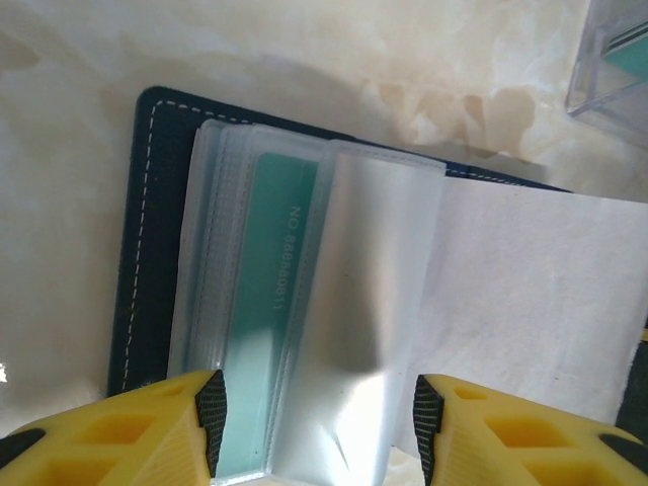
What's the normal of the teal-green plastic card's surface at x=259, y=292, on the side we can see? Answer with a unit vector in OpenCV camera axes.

(0.33, 0.20, -0.92)

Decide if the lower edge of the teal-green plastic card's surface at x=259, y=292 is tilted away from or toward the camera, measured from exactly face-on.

Away.

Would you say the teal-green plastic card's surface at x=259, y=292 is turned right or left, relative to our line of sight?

Right.

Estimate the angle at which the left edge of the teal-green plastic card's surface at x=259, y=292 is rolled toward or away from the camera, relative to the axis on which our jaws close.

19° toward.

